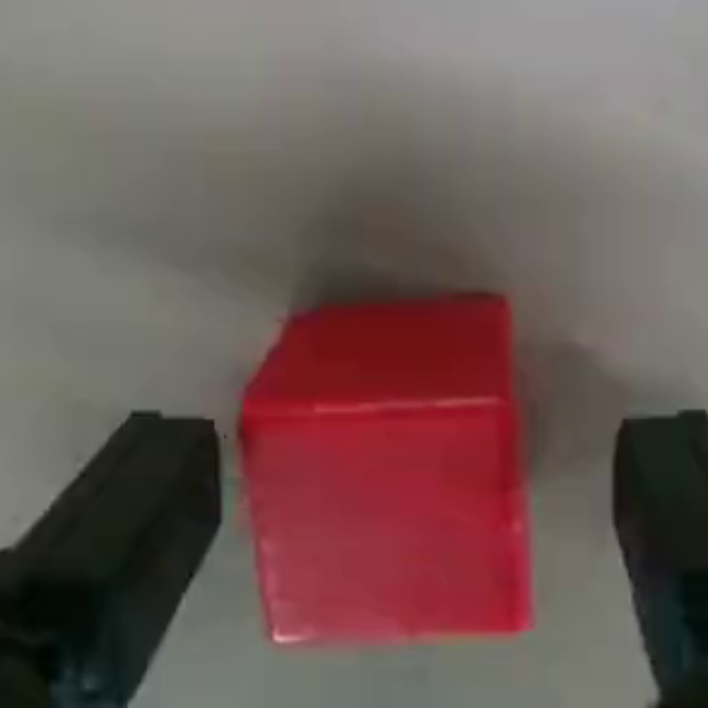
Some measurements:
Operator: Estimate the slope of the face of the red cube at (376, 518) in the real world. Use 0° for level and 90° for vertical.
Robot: 1 deg.
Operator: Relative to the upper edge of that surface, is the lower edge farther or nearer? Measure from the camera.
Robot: Farther.
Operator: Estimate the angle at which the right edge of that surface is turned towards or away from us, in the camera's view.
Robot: Towards us by 8 deg.
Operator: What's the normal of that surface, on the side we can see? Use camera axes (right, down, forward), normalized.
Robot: (-0.14, 0.41, -0.90)
